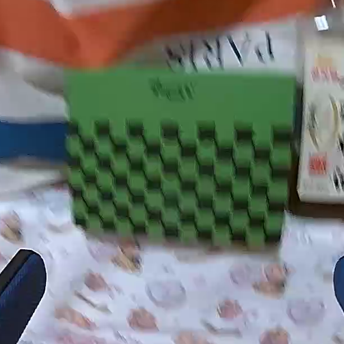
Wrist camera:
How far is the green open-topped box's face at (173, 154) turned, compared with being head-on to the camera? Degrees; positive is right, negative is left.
-12

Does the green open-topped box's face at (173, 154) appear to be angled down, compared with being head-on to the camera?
Yep.

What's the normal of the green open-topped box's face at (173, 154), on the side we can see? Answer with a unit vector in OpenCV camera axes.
x=-0.20, y=0.27, z=-0.94

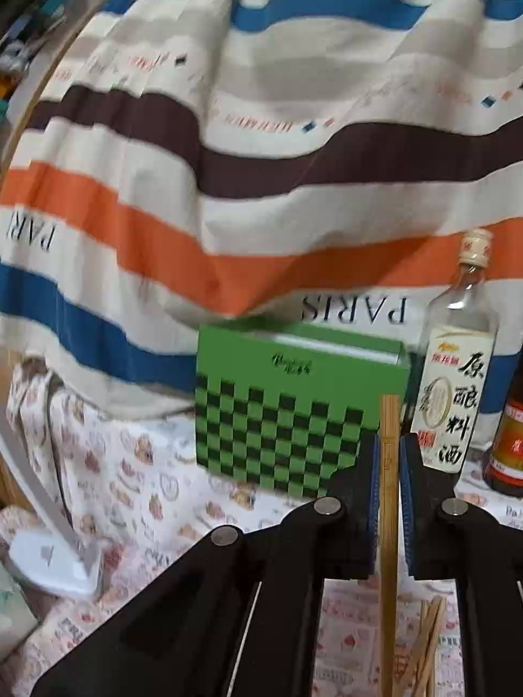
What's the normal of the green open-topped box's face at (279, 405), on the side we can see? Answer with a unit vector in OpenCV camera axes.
x=-0.38, y=0.16, z=-0.91

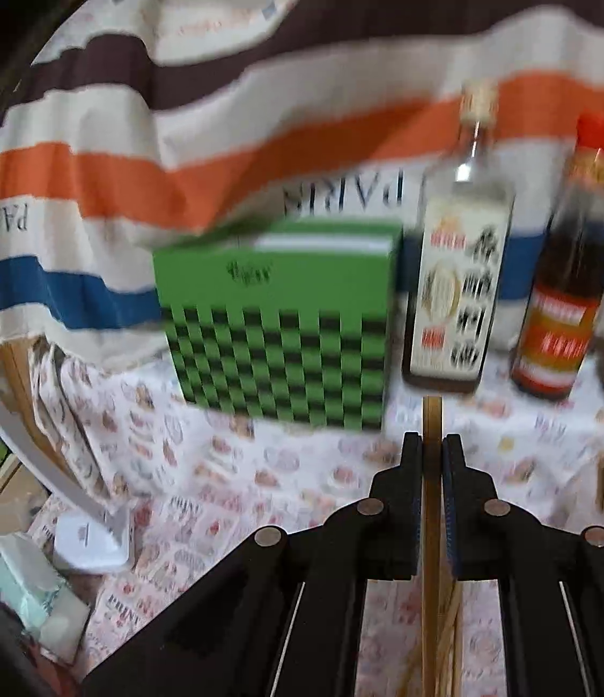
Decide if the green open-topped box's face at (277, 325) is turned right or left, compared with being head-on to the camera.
Left.

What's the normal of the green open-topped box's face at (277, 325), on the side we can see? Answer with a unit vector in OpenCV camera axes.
x=-0.30, y=0.49, z=-0.82

